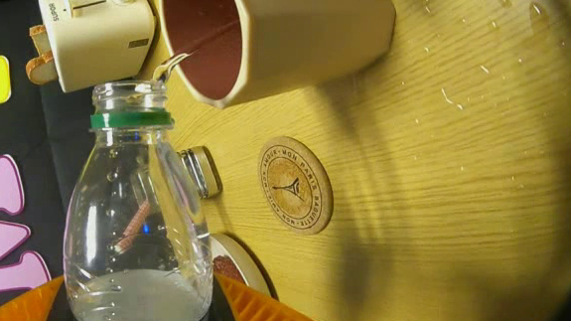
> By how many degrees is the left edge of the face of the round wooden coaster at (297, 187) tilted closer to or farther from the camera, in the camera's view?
52° farther from the camera.
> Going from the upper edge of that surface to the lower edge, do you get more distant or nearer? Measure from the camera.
More distant.
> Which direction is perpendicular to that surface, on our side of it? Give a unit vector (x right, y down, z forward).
(-0.77, 0.27, -0.58)
